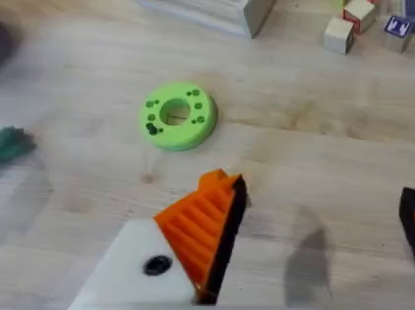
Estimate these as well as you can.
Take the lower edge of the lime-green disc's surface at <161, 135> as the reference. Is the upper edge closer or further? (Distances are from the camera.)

Further.

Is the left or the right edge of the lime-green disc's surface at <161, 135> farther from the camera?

Left.

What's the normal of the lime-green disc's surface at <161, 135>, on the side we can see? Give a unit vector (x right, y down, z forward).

[-0.31, -0.35, -0.88]

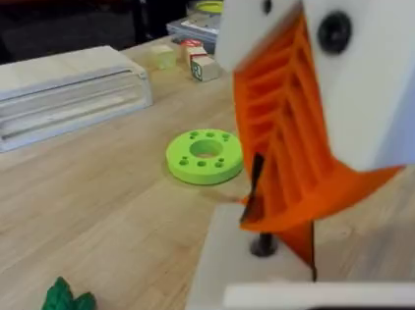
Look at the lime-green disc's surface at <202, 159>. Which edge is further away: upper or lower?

Upper.

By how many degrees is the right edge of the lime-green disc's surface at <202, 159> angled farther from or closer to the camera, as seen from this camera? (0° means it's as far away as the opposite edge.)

Closer by 7 degrees.

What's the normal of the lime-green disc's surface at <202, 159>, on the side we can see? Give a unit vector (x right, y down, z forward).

[-0.06, -0.78, -0.62]

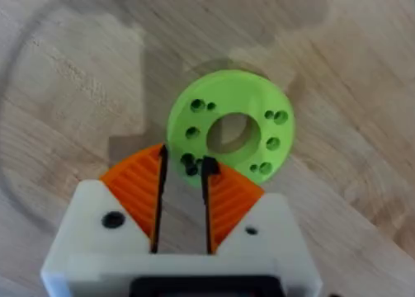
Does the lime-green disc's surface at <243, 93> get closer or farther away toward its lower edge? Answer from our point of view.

Farther away.

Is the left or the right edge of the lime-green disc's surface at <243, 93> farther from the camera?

Right.

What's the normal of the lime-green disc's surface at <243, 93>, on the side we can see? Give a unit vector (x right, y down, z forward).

[0.19, 0.37, -0.91]

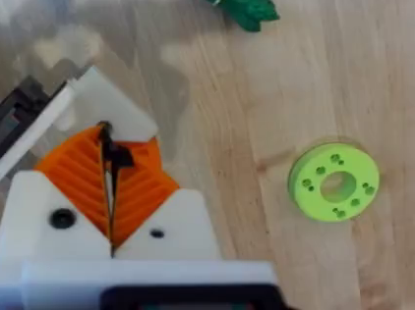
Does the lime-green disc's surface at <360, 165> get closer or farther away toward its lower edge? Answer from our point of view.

Farther away.

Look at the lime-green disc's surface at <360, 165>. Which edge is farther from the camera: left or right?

Right.

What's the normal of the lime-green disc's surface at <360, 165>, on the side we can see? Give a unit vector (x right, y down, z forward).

[0.23, 0.35, -0.91]

